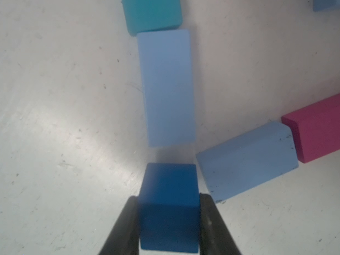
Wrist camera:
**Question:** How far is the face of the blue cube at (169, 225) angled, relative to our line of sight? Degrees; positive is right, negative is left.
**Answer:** -2

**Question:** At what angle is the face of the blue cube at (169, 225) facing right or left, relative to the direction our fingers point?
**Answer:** left by 7°

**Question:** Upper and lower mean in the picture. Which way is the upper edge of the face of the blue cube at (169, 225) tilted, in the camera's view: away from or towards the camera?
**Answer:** towards the camera

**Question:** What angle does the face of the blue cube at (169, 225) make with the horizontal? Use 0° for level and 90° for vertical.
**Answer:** 15°

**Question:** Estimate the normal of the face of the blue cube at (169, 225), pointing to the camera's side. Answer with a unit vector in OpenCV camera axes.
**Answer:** [0.00, 0.26, -0.97]

